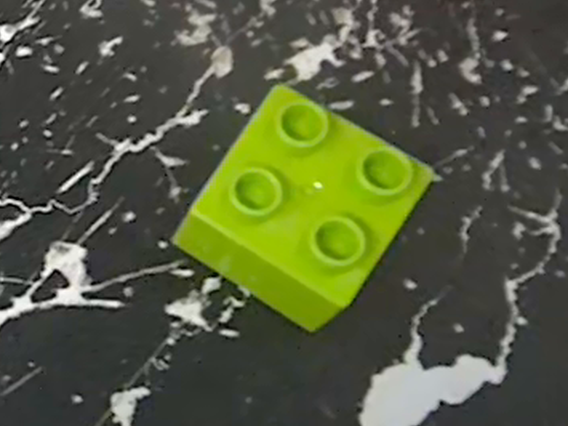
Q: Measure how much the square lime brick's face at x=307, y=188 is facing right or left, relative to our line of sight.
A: 15 degrees right
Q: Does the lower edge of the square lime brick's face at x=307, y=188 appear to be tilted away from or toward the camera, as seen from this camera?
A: toward
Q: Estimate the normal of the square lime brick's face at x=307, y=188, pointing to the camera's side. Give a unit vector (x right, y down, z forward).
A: [0.23, -0.28, -0.93]
